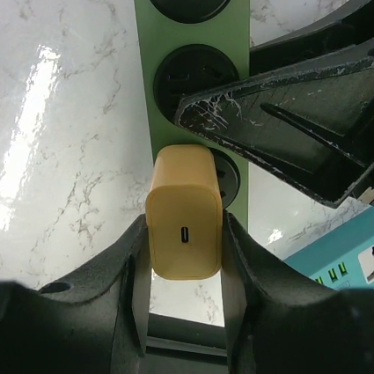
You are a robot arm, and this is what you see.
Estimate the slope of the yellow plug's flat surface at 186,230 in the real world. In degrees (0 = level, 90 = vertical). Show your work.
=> Normal (right, down, forward): [-0.01, 0.39, -0.92]
Up: [0.24, 0.29, -0.93]
Result: 15°.
